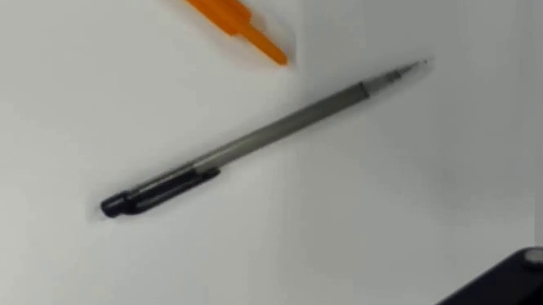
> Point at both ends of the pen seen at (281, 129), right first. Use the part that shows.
(426, 59) and (104, 215)
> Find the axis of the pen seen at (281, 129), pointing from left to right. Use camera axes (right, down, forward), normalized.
[0.86, -0.46, -0.23]
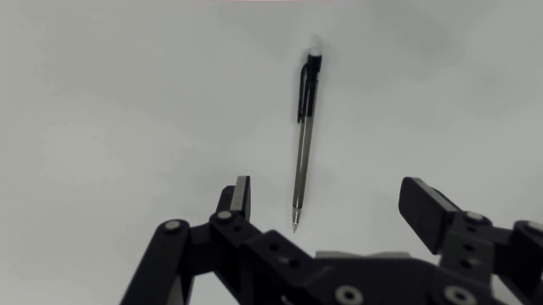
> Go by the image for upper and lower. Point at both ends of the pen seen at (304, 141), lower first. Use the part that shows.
(295, 232) and (312, 47)
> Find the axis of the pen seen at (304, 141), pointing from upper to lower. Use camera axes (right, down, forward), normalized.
[-0.02, 0.86, 0.51]
